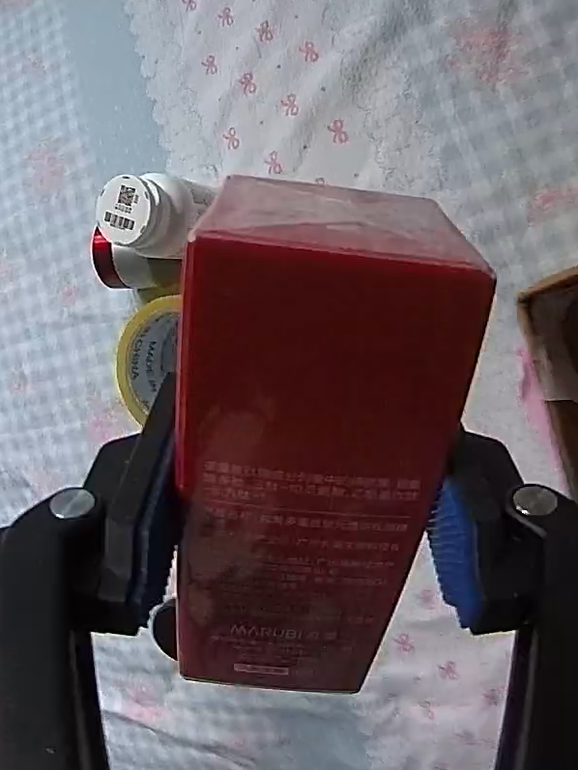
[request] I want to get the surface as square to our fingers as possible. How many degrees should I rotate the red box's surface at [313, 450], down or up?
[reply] turn it down by 2°
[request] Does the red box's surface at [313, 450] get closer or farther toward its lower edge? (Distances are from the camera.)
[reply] farther
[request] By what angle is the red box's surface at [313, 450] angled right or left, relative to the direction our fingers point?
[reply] 0°
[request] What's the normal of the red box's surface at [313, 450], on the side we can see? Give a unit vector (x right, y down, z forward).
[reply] [-0.01, 0.46, -0.89]
